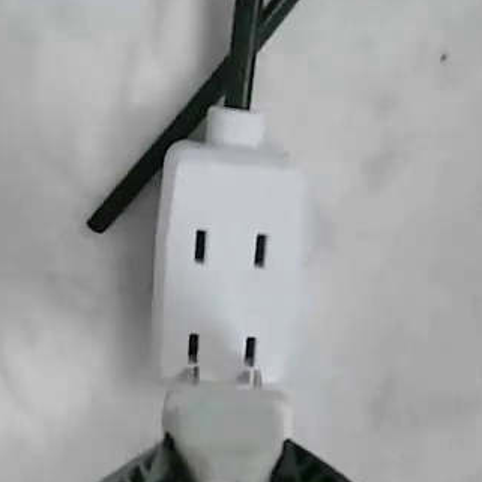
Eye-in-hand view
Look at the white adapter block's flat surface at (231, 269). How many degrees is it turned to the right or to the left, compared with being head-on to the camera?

Right by 6 degrees

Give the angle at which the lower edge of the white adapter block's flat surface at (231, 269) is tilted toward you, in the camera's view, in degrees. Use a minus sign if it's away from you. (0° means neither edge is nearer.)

-10

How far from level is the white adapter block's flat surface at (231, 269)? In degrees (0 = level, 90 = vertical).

7 degrees

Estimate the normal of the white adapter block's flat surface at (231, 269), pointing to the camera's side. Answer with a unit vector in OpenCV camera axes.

[0.11, 0.14, -0.98]

